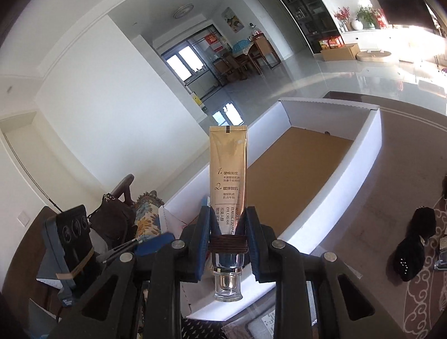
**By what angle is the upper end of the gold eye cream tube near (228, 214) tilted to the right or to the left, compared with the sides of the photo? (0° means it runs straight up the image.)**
to the right by 1°

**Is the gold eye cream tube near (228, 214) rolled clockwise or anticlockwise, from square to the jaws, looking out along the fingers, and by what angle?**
clockwise by 1°

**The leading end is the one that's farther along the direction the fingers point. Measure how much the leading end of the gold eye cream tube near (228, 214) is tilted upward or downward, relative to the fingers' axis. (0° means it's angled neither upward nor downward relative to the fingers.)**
upward by 62°

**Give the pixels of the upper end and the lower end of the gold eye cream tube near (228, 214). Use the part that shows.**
(228, 125) and (226, 301)

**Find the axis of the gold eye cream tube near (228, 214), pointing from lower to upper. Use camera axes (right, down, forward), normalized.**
x=0.02, y=-0.98, z=0.21

